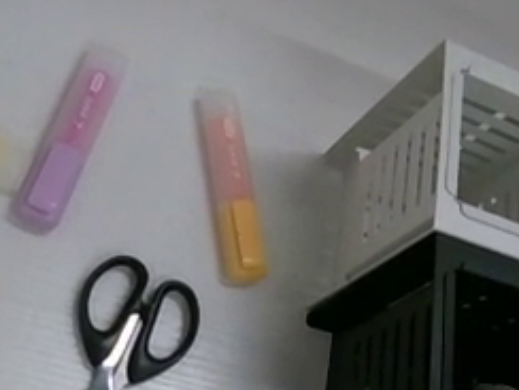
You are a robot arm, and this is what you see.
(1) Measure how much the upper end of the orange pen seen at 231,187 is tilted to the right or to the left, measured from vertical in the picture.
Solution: 10 deg to the left
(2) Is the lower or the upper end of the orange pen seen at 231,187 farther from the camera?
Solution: the upper end
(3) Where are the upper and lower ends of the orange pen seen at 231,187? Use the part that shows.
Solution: 214,88 and 248,284
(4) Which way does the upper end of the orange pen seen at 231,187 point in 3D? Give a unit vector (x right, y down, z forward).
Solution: [-0.16, -0.89, 0.43]
